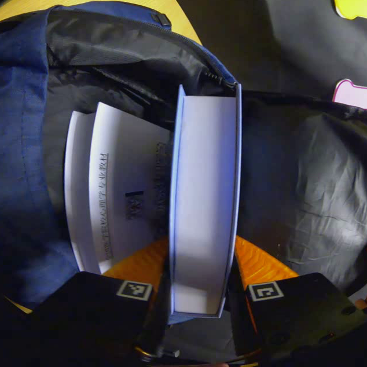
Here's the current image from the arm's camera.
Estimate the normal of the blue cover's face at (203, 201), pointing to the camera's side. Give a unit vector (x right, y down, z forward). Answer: [-0.19, 0.06, -0.98]
